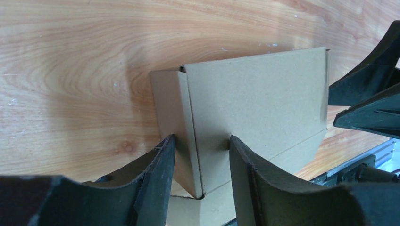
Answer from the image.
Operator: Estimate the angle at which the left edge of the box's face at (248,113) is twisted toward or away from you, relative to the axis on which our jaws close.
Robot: 34 degrees toward me
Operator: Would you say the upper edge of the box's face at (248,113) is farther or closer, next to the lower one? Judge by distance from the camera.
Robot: closer
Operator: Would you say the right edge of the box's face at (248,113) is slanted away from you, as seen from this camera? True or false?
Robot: true
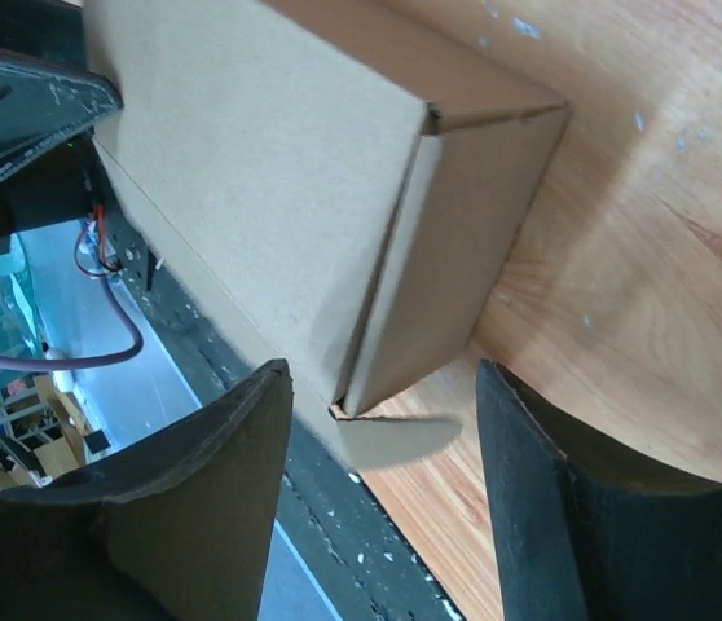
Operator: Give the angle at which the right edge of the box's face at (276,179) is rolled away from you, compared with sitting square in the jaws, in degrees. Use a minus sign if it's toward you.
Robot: -45
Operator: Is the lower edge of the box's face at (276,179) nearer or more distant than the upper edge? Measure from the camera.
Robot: more distant
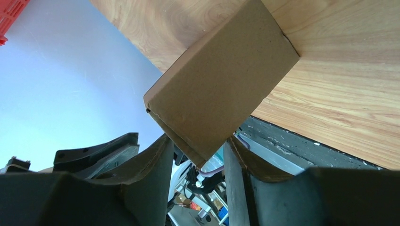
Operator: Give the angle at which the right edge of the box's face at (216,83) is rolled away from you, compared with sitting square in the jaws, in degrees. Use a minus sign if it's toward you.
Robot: 13
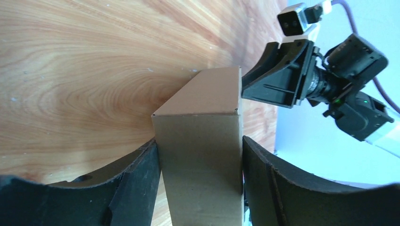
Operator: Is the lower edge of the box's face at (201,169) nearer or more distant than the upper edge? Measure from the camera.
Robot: more distant
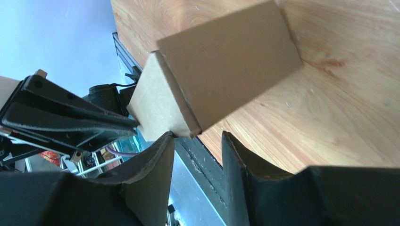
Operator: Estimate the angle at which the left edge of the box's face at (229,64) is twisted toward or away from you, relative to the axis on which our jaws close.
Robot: 17 degrees toward me
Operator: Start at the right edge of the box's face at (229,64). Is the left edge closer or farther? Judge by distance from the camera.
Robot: closer
